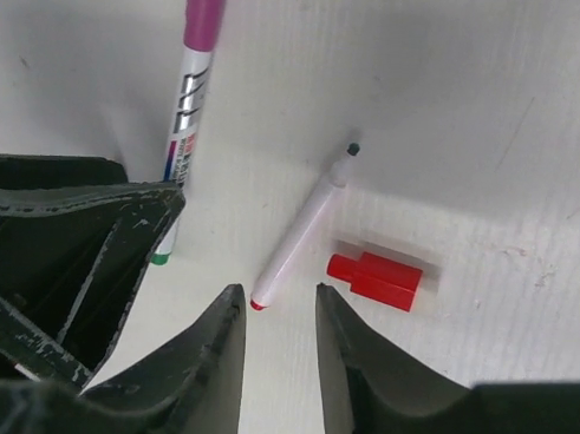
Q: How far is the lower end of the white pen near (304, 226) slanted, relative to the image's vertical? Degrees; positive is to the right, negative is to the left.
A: -33
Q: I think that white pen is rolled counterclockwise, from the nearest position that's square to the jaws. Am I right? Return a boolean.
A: False
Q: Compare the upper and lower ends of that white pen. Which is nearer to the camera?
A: Upper
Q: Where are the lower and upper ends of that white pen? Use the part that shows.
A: (252, 307) and (356, 144)
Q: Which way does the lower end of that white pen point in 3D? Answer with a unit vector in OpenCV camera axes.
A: (-0.44, 0.72, 0.54)
